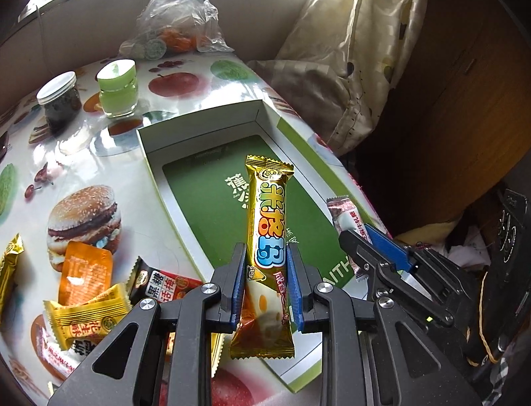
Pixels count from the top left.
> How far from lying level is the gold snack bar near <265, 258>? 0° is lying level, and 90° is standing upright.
1 degree
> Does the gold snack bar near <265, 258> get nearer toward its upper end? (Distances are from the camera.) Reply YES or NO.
NO
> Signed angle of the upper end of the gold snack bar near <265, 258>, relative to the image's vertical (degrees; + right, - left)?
1
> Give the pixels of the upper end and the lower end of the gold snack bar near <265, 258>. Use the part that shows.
<266, 155> and <263, 359>
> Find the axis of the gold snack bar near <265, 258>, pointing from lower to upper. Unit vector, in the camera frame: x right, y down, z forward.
(0.01, -0.87, 0.49)
